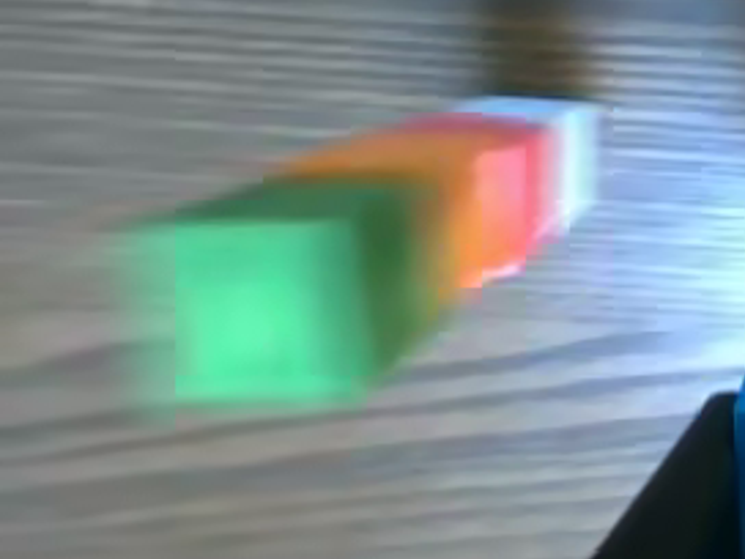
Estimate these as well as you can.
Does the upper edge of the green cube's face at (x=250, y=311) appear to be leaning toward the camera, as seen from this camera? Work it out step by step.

Normal (right, down, forward): x=-0.48, y=0.27, z=-0.83
Result: Yes.

